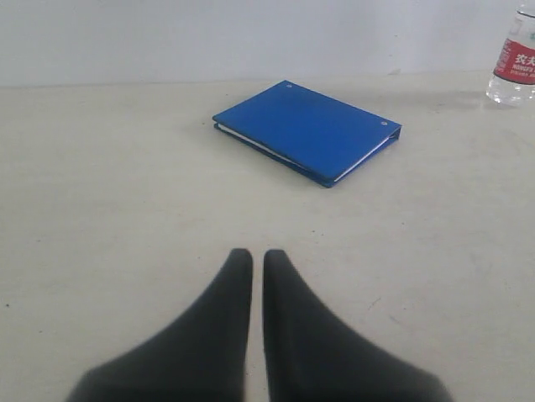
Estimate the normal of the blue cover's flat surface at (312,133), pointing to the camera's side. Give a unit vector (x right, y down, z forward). [0.01, -0.77, -0.63]
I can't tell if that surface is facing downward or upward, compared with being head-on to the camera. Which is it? up
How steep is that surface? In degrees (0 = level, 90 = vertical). 1 deg
